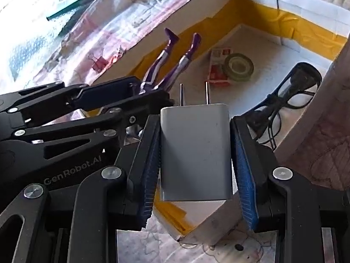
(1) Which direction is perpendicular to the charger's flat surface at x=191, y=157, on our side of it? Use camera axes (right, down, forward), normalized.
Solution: x=-0.20, y=-0.08, z=-0.98
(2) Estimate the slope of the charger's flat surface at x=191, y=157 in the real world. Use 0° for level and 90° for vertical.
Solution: 23°
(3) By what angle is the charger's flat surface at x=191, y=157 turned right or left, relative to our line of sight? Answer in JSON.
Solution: {"direction": "left", "degrees": 8}
